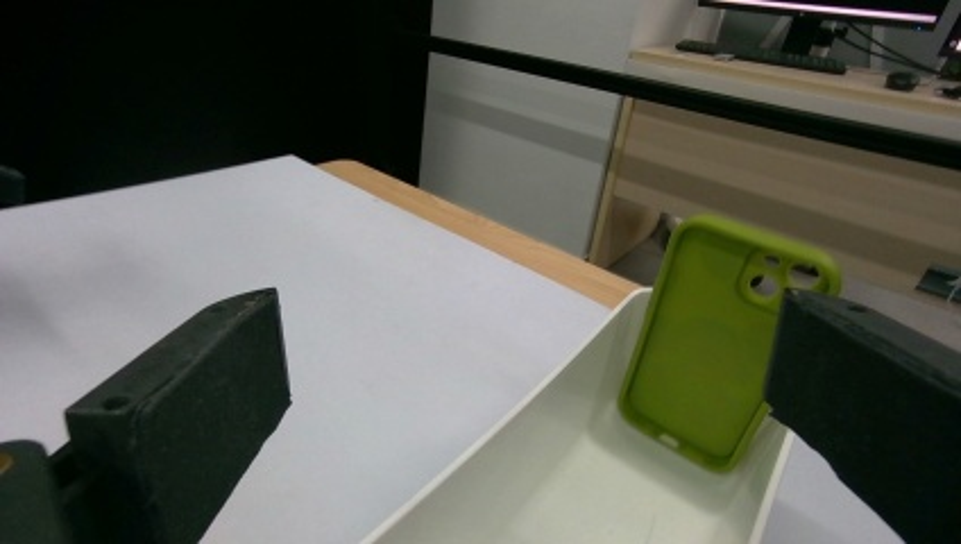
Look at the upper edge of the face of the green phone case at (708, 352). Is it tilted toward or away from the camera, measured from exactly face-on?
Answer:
toward
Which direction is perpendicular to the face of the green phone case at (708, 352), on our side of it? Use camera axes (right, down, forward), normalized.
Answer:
(-0.60, 0.42, -0.68)
